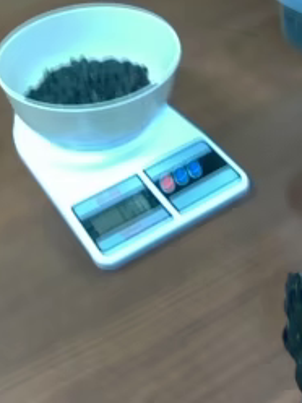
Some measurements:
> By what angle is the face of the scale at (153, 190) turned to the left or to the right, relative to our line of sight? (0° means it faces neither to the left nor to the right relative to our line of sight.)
Right by 3°
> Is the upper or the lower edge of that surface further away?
Upper
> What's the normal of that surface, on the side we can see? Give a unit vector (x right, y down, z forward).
(0.04, -0.57, -0.82)
